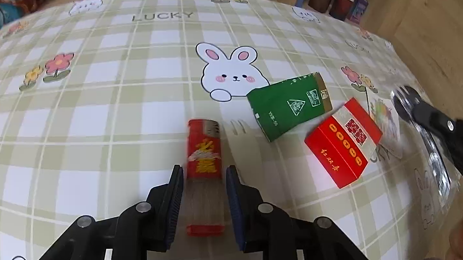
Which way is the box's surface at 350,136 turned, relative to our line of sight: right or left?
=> right
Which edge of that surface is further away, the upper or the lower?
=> the upper edge
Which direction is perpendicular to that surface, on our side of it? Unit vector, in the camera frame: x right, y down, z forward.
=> [0.23, -0.52, -0.82]
